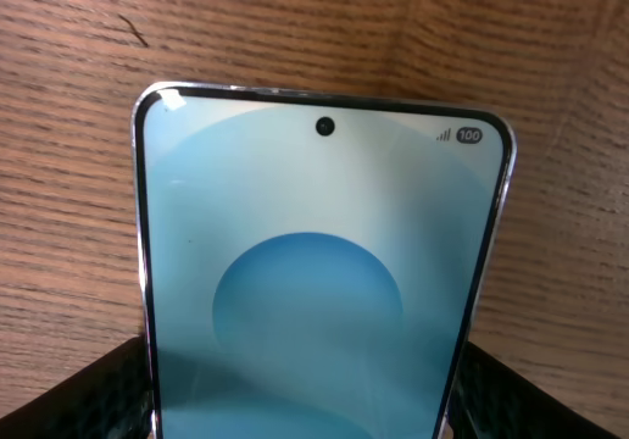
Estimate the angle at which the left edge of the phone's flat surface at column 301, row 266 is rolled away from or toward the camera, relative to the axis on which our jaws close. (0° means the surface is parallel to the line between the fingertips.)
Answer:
0 degrees.
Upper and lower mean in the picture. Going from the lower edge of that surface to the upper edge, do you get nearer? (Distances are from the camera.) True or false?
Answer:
True.
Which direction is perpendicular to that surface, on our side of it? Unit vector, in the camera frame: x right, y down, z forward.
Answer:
x=0.01, y=0.32, z=-0.95
